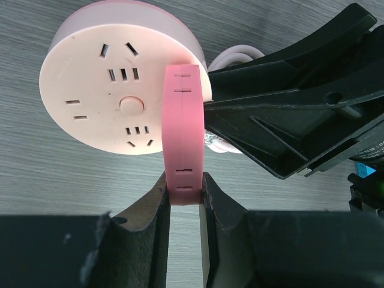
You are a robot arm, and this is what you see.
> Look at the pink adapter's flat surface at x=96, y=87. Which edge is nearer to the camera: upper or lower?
Upper.
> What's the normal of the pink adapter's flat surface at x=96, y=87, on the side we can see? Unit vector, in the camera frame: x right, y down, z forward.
[0.12, 0.74, -0.66]
